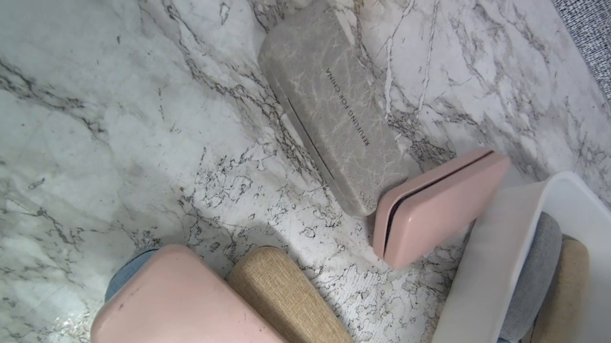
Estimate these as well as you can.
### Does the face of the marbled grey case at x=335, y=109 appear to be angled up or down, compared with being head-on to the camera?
Up

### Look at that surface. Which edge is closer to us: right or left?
Left

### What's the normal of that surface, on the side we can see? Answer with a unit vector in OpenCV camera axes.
(0.45, -0.16, -0.88)

